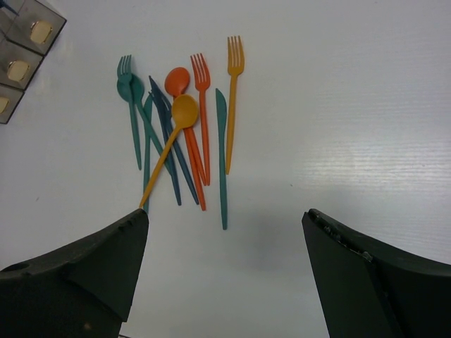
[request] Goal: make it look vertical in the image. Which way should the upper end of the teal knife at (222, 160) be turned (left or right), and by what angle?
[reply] Turn it right by 1 degree
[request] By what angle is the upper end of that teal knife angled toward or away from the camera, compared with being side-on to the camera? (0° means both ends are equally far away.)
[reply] Away by 6 degrees
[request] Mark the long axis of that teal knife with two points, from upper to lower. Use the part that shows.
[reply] (220, 88) and (224, 229)
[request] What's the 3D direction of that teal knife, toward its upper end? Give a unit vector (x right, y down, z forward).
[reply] x=-0.02, y=-1.00, z=0.07
